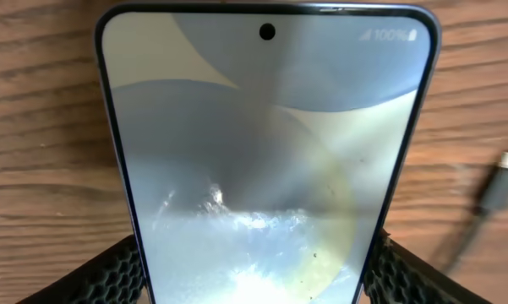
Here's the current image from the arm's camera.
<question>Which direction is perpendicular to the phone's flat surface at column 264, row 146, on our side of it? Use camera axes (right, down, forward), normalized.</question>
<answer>x=0.03, y=0.43, z=-0.90</answer>
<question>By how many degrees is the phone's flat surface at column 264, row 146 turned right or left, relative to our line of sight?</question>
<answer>4° right</answer>
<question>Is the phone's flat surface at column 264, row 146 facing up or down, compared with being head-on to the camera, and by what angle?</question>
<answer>24° down</answer>
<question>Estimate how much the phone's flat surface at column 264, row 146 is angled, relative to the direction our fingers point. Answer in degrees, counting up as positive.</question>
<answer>1</answer>
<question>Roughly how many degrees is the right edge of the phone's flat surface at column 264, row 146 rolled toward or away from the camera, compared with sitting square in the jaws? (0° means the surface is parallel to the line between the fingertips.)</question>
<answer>0°</answer>
